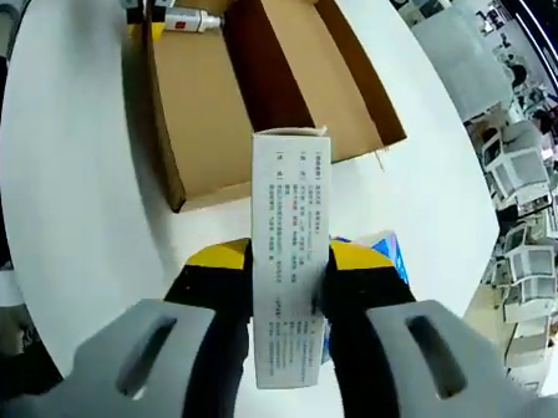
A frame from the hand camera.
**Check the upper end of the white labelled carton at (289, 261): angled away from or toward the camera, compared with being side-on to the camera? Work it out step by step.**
Ends: upper (292, 128); lower (284, 390)
Axis, lower to upper (right, down, forward): (0.02, -0.99, -0.14)
Result: Toward the camera.

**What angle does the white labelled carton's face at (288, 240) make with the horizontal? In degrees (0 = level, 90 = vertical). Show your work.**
Normal (right, down, forward): (0.07, 0.14, -0.99)
Up: (0.47, -0.16, -0.87)
Result: 30 degrees.

